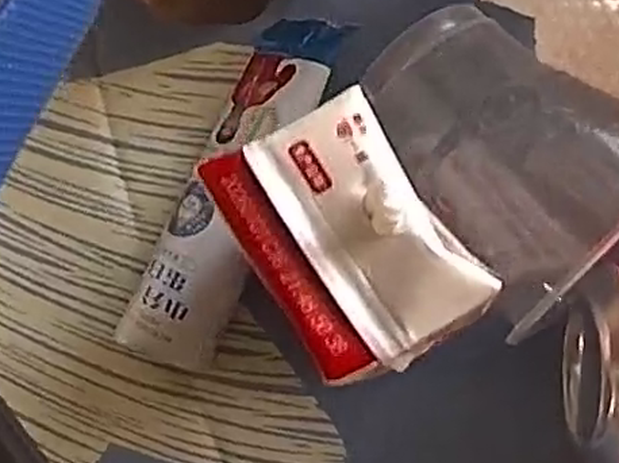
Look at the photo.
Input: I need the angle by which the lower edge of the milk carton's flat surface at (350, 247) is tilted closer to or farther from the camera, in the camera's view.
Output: 2° closer to the camera
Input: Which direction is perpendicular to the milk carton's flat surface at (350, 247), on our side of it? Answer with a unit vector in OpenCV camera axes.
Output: [-0.15, -0.05, -0.99]
